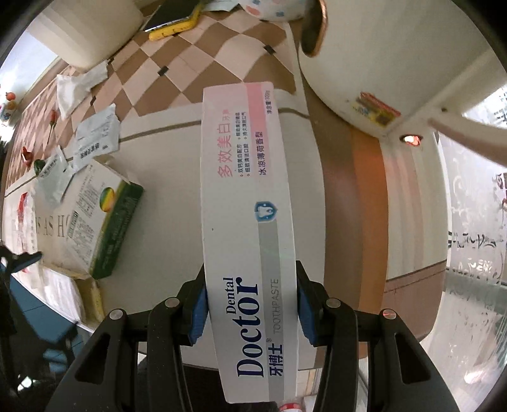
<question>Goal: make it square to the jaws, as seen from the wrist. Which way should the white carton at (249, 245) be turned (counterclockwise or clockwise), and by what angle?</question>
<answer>turn it clockwise by 4°</answer>
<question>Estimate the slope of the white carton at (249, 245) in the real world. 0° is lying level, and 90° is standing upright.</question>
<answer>6°</answer>
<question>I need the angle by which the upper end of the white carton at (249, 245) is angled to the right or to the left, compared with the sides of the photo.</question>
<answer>to the left by 4°</answer>
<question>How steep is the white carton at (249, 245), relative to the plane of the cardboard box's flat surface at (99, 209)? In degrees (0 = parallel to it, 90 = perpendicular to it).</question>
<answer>6°</answer>
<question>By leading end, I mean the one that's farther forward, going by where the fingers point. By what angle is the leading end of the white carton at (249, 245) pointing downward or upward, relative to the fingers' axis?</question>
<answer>upward by 66°</answer>
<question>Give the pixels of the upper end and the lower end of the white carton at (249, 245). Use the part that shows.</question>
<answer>(241, 82) and (260, 404)</answer>
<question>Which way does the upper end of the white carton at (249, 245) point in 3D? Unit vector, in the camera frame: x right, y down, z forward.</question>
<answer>[-0.06, -0.98, 0.19]</answer>
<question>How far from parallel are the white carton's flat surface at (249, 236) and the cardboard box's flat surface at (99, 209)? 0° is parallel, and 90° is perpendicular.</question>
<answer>7°</answer>
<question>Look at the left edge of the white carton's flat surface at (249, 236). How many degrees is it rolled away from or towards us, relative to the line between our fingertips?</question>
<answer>away from us by 3°</answer>
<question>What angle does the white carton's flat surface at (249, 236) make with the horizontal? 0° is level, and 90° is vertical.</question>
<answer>7°</answer>
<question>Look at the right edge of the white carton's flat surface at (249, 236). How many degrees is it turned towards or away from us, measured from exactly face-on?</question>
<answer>towards us by 3°</answer>
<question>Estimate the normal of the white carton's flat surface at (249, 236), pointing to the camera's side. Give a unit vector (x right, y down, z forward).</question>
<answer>[-0.04, -0.20, -0.98]</answer>
